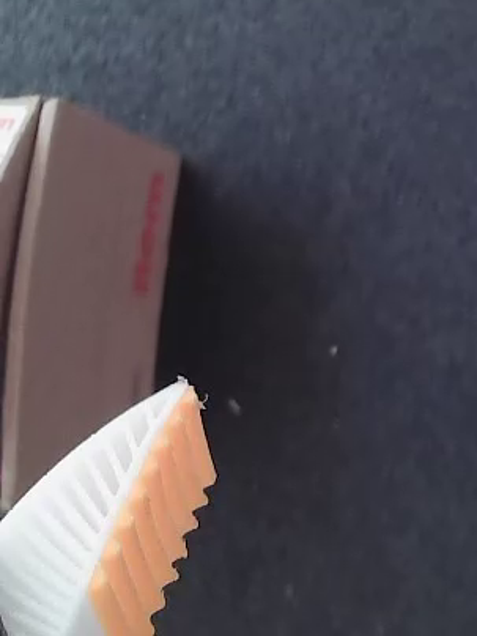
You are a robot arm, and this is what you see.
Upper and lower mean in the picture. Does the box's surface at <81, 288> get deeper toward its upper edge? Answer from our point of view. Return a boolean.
false

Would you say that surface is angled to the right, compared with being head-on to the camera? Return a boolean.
true

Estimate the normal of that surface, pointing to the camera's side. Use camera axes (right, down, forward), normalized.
(0.91, 0.10, -0.40)

